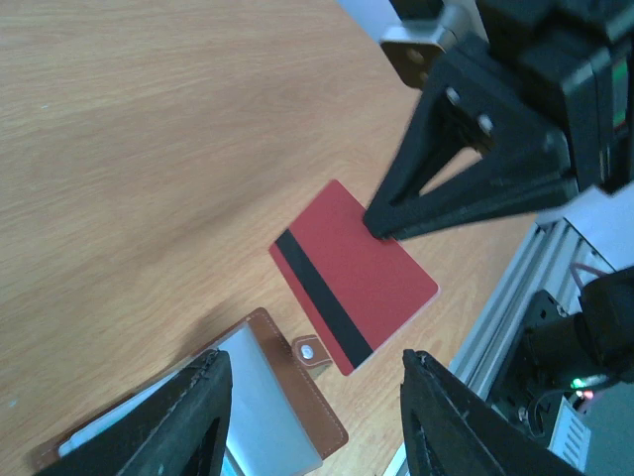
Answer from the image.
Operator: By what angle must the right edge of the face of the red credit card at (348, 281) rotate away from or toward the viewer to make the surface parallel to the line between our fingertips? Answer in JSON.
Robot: {"turn": "away", "degrees": 36}
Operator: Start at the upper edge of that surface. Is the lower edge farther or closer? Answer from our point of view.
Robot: Closer.
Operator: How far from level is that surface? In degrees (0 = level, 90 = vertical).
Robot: 63°.
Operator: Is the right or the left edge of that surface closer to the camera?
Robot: Right.
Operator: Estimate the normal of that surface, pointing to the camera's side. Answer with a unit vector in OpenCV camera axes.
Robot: x=-0.58, y=-0.34, z=-0.74
